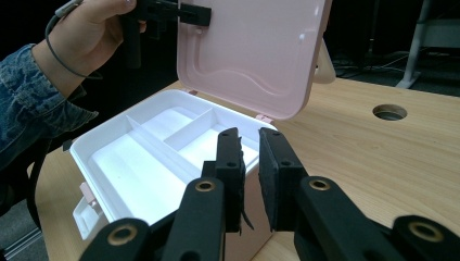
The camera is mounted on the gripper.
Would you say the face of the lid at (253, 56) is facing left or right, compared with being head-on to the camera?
Left
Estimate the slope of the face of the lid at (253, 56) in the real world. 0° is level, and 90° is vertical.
66 degrees
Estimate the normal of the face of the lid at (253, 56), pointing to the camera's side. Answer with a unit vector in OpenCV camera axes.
(-0.65, 0.21, -0.73)
